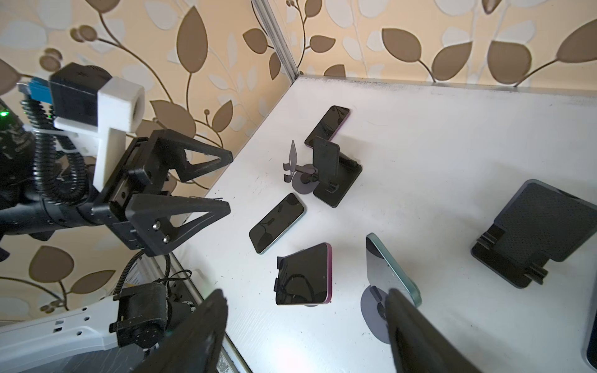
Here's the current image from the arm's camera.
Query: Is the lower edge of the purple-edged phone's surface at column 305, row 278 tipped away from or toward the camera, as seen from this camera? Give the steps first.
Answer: Normal (right, down, forward): x=-0.84, y=-0.29, z=-0.45
Result: toward
